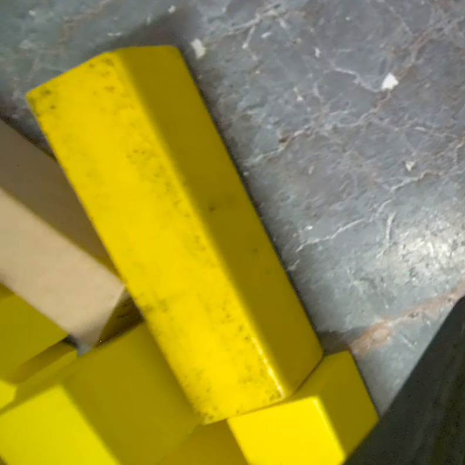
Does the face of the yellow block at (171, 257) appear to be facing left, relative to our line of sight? yes
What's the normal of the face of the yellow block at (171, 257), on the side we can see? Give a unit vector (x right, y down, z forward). (-0.66, 0.39, -0.64)
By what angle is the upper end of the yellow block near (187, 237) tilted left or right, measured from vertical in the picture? left by 24°
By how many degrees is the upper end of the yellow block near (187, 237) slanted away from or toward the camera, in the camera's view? toward by 6°
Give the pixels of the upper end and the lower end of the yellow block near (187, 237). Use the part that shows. (106, 52) and (265, 413)
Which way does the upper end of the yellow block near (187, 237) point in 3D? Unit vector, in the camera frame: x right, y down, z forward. (-0.40, -0.91, -0.12)
